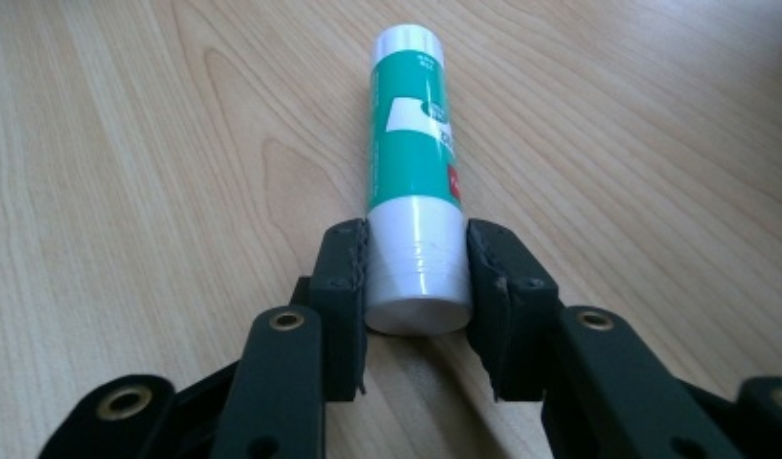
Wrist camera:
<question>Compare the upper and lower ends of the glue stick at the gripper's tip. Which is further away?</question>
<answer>the upper end</answer>
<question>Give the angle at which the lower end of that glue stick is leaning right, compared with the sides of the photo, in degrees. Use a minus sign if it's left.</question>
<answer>4</answer>
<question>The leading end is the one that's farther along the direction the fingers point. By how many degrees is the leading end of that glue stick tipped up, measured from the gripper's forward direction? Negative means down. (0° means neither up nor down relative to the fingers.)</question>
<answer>41</answer>
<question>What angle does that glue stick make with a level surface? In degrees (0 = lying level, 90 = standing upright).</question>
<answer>0°</answer>
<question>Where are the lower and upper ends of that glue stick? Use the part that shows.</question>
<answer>(425, 334) and (404, 25)</answer>
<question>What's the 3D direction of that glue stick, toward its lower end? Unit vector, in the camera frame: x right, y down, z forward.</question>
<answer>(0.02, 0.85, -0.52)</answer>
